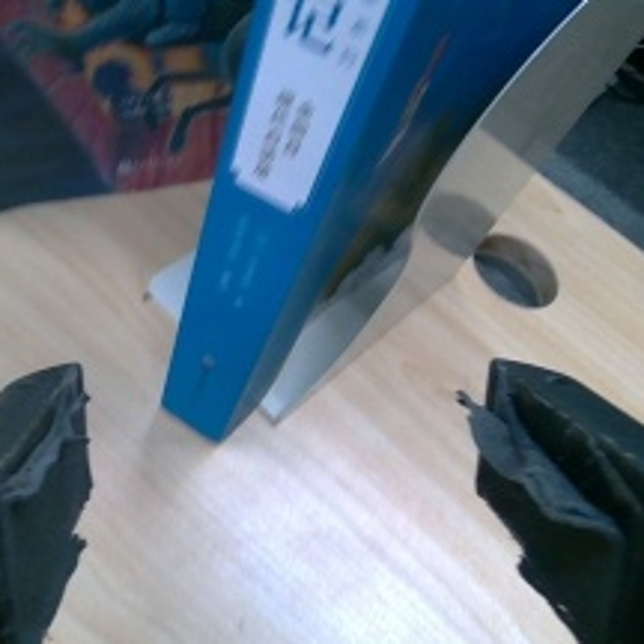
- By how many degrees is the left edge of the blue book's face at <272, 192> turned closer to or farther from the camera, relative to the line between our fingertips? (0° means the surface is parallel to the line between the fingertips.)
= 26 degrees farther
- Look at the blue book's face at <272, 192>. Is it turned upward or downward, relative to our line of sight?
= down
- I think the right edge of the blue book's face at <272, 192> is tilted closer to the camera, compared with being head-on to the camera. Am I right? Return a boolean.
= true
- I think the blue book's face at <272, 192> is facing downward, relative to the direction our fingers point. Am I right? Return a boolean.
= true
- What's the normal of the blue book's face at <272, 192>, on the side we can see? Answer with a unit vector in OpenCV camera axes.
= [-0.34, 0.66, -0.67]
